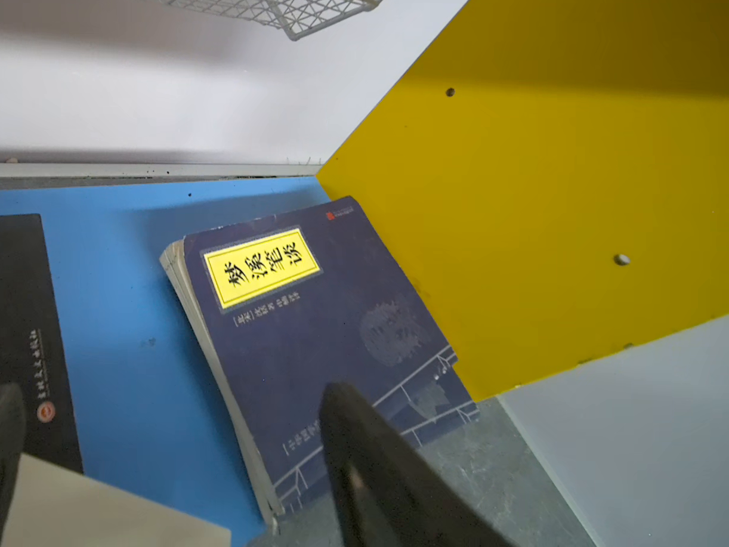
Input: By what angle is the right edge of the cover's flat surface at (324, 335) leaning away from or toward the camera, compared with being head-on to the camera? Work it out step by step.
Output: Normal (right, down, forward): (0.69, -0.41, -0.59)
Result: away by 43°
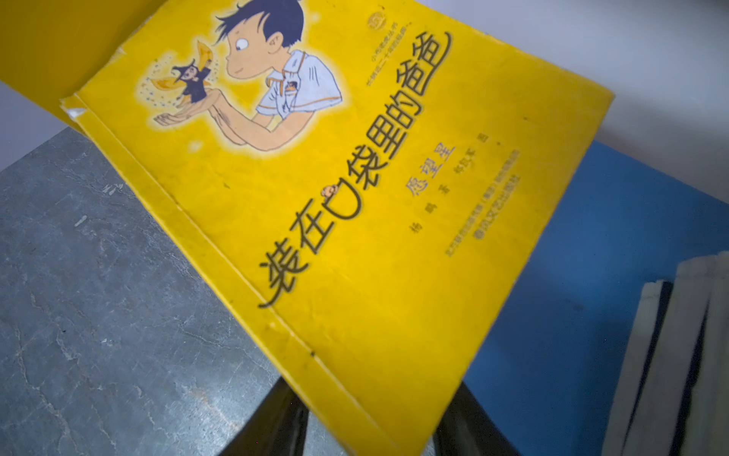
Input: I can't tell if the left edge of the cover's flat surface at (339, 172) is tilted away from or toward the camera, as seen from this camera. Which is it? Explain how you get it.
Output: Normal (right, down, forward): (-0.11, -0.32, -0.94)
Result: away
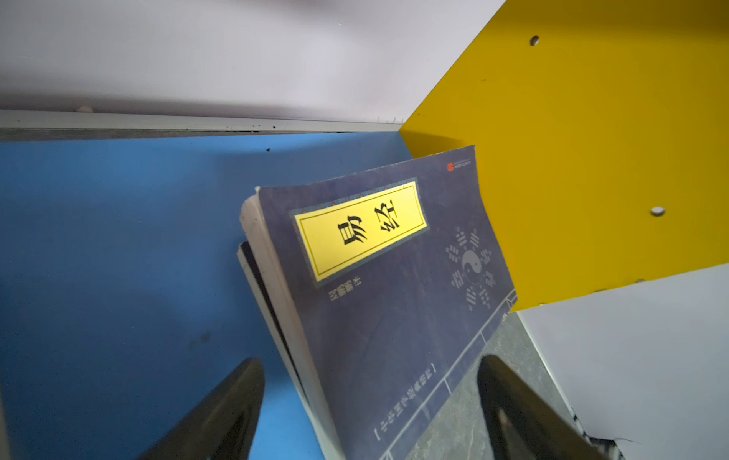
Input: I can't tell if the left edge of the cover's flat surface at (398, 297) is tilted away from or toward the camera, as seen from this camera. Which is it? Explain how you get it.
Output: Normal (right, down, forward): (0.55, -0.22, -0.80)
Result: toward
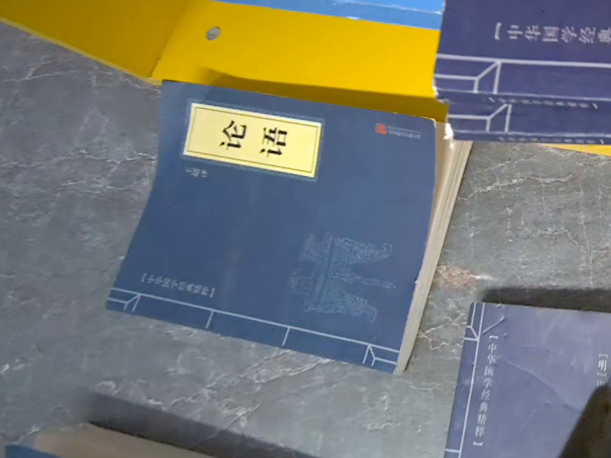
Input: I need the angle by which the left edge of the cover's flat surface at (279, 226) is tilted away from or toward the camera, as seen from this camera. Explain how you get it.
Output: Normal (right, down, forward): (-0.67, -0.05, -0.74)
Result: away by 44°
